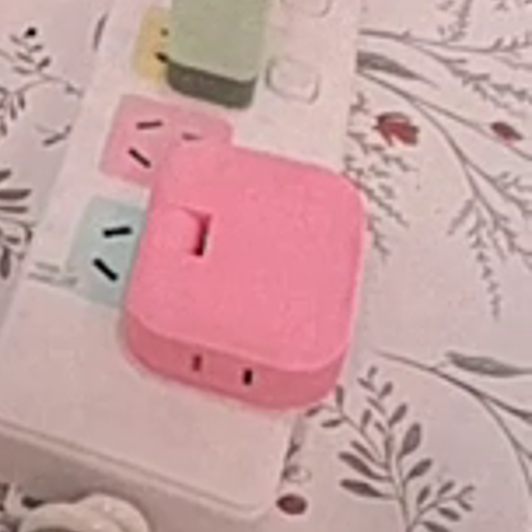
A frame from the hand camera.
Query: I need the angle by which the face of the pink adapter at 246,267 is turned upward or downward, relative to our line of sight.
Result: 39° upward
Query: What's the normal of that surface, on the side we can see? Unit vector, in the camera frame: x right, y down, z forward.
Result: [0.06, -0.63, -0.78]
